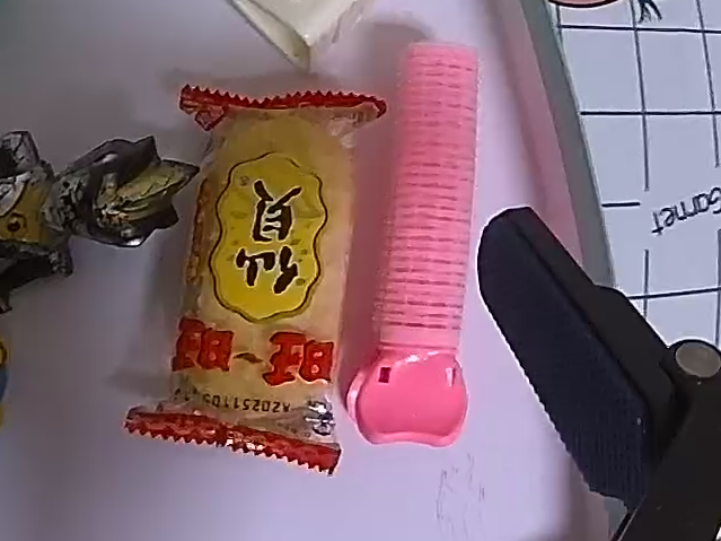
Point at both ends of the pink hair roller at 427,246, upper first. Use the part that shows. 438,42 and 401,446
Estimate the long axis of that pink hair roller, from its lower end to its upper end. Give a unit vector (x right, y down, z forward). (0.10, -0.99, 0.10)
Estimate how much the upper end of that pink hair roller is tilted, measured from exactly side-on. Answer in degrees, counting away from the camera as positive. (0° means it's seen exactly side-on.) 8
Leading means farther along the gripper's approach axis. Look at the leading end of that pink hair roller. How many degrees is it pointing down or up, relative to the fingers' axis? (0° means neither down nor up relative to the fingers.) 50 degrees up
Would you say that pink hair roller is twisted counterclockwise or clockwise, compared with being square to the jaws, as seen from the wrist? clockwise
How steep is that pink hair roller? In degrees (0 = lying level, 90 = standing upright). 2 degrees
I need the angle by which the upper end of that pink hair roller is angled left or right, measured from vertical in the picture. 5 degrees right
